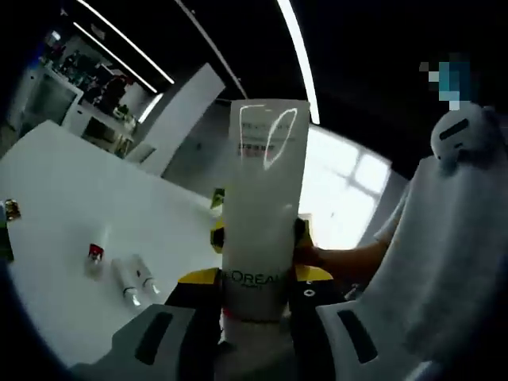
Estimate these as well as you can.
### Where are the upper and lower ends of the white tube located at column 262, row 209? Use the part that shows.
column 272, row 97 and column 250, row 320

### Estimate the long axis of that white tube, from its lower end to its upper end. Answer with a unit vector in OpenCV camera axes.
(0.09, -1.00, 0.01)

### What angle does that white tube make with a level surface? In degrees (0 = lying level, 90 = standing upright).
62 degrees

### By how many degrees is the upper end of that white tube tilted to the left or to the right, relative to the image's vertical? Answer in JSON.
{"direction": "right", "degrees": 5}

